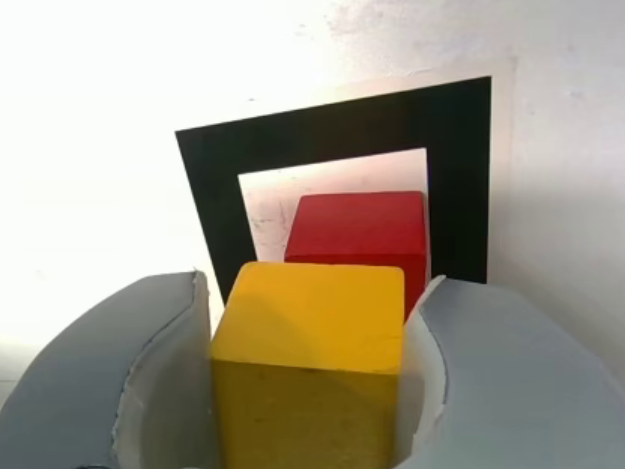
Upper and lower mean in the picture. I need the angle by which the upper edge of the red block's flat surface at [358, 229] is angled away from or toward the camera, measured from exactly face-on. 62° away from the camera
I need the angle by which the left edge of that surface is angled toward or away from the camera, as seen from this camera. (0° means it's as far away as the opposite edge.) 4° away from the camera
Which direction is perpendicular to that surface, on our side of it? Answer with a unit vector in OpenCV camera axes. (-0.08, -0.88, -0.47)
